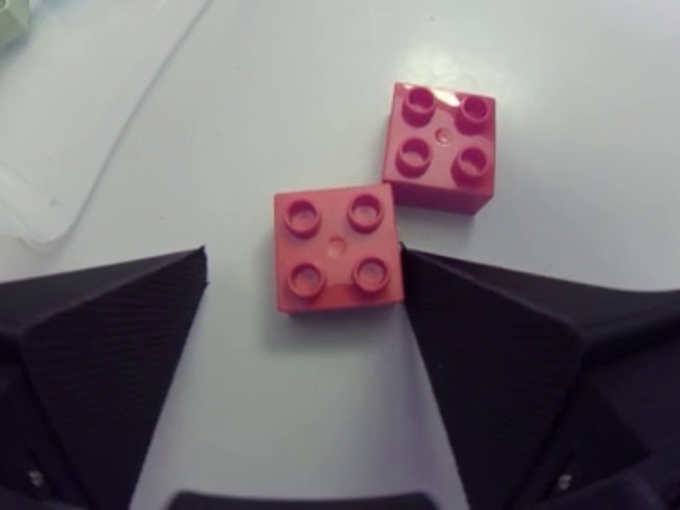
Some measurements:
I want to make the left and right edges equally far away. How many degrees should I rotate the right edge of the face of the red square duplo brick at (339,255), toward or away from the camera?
Turn it toward the camera by 1°

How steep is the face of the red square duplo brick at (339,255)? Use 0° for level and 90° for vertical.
2°

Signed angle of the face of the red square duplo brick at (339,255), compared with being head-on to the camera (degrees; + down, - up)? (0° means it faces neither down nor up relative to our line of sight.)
-8

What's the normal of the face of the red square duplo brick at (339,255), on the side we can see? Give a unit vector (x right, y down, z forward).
x=0.01, y=-0.15, z=-0.99

